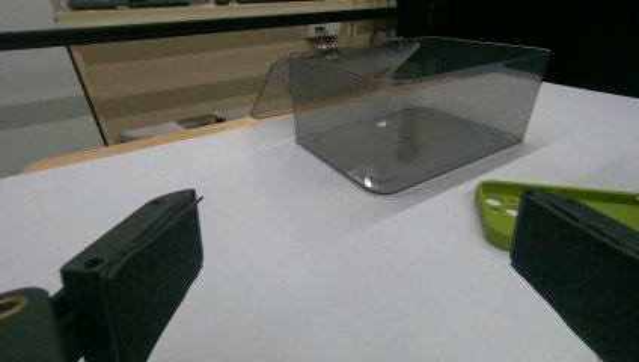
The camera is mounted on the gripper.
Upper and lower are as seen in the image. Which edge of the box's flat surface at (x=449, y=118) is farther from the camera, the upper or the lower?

Lower

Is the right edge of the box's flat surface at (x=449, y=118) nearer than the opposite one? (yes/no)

No

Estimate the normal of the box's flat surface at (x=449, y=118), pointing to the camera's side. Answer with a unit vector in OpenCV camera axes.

x=0.51, y=0.43, z=-0.74

